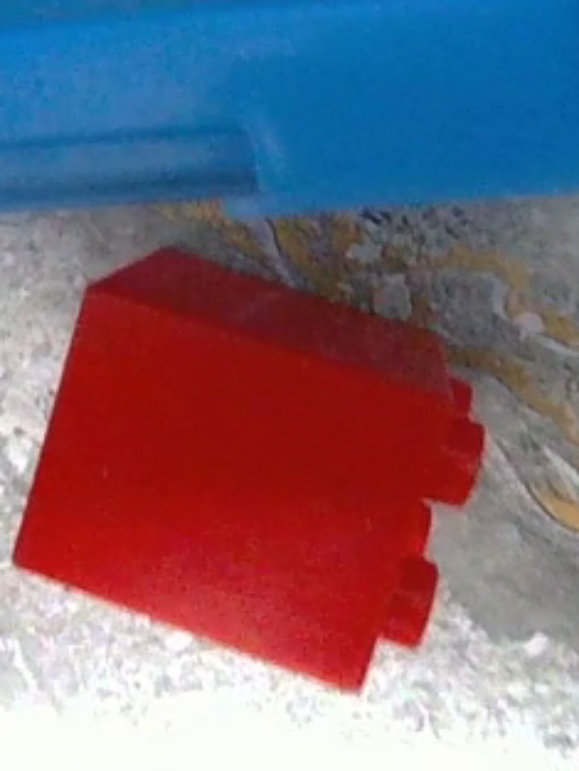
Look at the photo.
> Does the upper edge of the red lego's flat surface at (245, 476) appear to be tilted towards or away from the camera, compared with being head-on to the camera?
Towards.
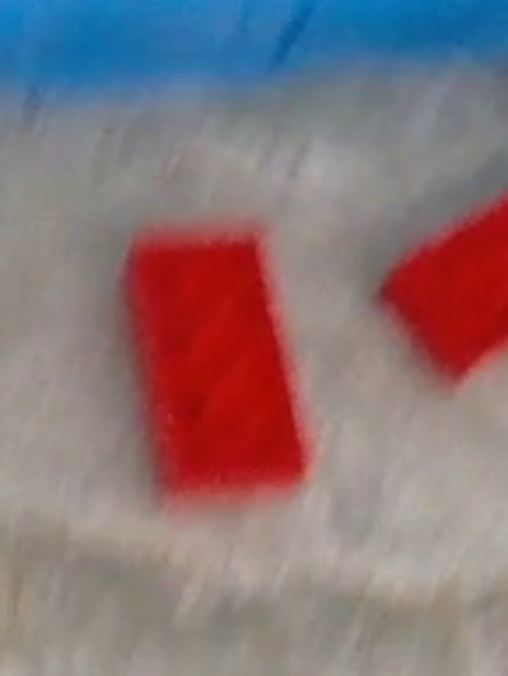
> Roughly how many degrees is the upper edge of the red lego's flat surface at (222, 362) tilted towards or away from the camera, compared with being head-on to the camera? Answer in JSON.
{"direction": "away", "degrees": 23}
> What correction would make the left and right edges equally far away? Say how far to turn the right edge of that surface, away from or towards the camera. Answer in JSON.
{"turn": "towards", "degrees": 16}
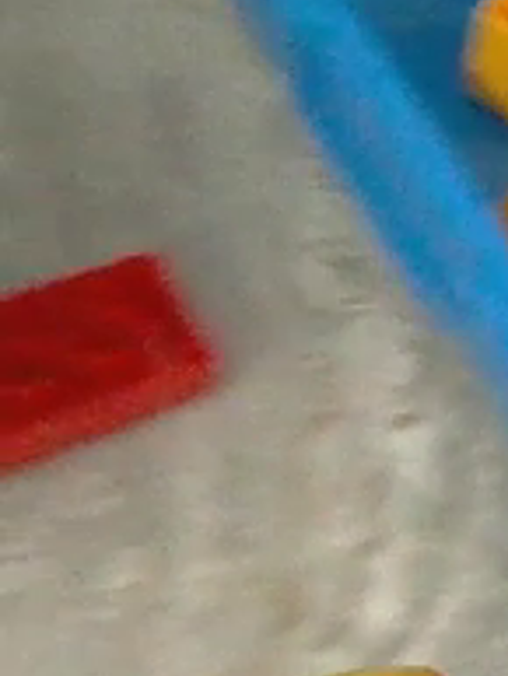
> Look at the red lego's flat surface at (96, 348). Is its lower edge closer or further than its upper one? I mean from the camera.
Closer.
